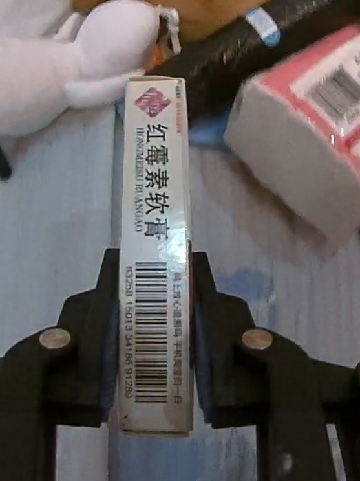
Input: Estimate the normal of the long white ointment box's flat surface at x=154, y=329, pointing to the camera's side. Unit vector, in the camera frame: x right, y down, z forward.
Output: x=0.03, y=-0.20, z=-0.98
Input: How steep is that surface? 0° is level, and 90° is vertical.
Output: 7°
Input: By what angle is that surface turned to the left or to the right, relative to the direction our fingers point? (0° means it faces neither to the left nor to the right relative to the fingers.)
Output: to the left by 4°
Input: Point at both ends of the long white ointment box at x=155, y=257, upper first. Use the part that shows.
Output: x=156, y=75 and x=153, y=436
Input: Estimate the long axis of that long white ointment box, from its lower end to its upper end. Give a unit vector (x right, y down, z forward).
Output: x=-0.02, y=-0.96, z=0.27
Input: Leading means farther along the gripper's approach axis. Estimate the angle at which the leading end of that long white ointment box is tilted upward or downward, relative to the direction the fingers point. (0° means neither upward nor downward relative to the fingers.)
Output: upward by 47°
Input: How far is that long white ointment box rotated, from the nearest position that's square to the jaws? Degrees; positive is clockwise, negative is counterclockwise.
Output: 1
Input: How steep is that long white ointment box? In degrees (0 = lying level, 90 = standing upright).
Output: 1°
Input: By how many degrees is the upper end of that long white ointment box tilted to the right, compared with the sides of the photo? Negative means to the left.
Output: 0
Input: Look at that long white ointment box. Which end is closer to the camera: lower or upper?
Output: the lower end
